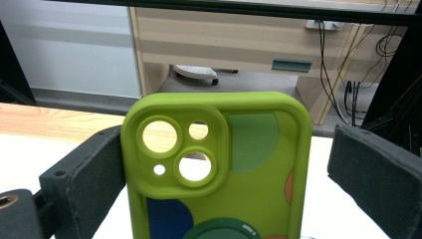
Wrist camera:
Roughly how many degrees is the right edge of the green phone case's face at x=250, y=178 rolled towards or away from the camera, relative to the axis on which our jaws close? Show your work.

Normal (right, down, forward): (0.04, 0.23, -0.97)
Line between the fingertips: (1.00, 0.01, 0.01)
Result: Away by 2°.

